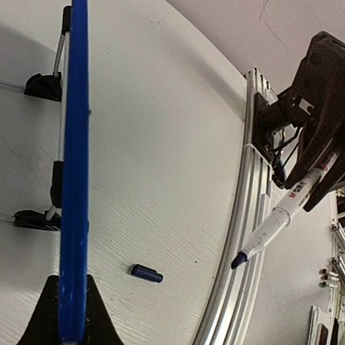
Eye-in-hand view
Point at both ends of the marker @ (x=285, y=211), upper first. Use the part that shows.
(x=332, y=149) and (x=231, y=267)
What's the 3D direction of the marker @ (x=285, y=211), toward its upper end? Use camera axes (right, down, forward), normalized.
(0.72, -0.41, 0.56)
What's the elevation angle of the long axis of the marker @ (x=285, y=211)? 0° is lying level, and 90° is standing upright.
14 deg.
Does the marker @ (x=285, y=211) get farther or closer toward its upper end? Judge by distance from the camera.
Farther.
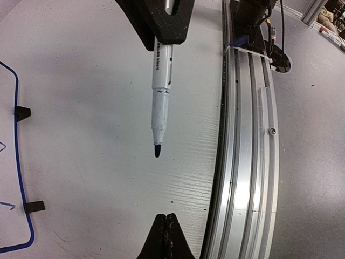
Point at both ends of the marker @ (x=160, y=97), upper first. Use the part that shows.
(x=164, y=37) and (x=157, y=157)
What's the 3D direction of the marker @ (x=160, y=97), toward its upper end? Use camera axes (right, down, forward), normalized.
(0.06, -0.99, -0.14)
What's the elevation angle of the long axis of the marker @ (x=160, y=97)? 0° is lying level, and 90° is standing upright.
30 deg.
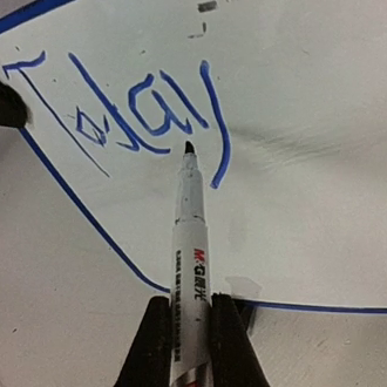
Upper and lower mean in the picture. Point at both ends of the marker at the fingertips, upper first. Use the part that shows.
(x=191, y=142) and (x=187, y=386)
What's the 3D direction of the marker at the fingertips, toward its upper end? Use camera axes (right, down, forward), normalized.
(0.01, -0.69, 0.73)
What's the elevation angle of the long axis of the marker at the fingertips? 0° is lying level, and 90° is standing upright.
17 deg.
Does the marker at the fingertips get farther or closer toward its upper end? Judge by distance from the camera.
Farther.
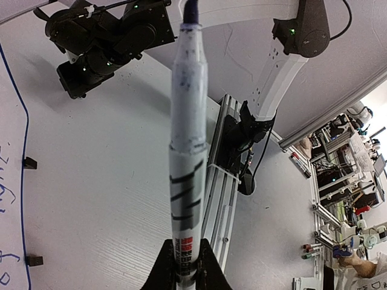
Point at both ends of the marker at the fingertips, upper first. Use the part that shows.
(x=190, y=0) and (x=184, y=289)
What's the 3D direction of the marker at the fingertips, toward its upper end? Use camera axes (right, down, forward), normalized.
(0.03, -0.95, -0.30)
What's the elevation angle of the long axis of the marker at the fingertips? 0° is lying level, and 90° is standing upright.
43 deg.
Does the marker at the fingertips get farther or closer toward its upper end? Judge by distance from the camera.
Closer.
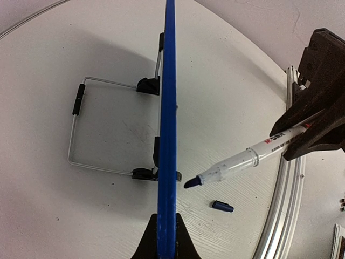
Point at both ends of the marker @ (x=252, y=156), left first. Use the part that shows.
(x=184, y=187) and (x=317, y=117)
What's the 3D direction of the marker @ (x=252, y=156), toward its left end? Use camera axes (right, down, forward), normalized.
(-0.92, 0.31, -0.25)
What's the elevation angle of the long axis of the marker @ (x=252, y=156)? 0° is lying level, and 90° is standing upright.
14 deg.
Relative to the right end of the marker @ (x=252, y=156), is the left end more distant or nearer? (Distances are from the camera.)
Nearer.
